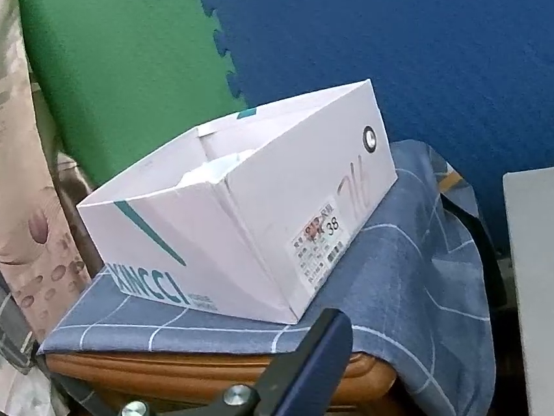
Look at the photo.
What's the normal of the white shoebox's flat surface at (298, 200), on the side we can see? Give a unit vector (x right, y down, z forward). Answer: x=0.72, y=-0.09, z=-0.69
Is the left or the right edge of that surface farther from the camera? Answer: the right edge
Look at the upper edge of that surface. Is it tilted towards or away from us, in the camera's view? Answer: away from us
